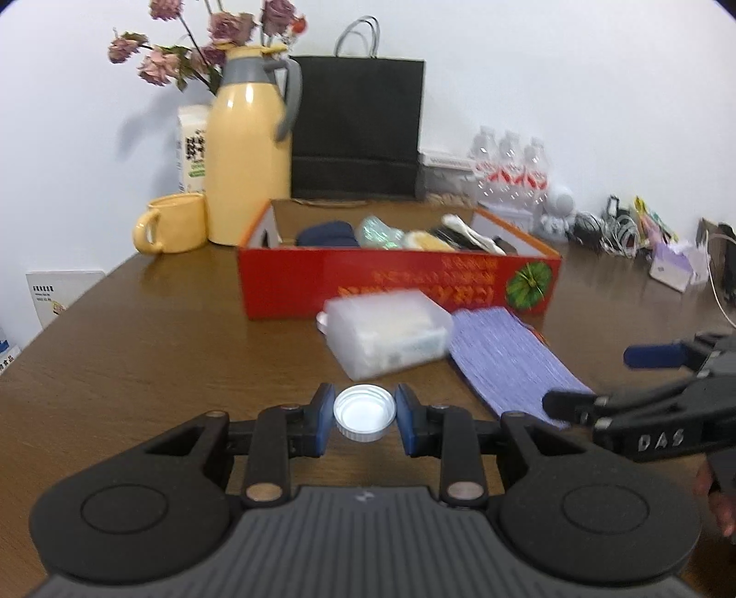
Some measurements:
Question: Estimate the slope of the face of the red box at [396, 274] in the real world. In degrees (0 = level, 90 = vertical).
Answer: 88°

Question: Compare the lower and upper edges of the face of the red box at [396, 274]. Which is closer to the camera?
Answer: Upper

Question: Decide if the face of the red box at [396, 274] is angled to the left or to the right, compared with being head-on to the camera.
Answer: Right

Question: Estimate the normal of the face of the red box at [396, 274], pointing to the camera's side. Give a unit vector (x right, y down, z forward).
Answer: [0.15, 0.49, -0.86]

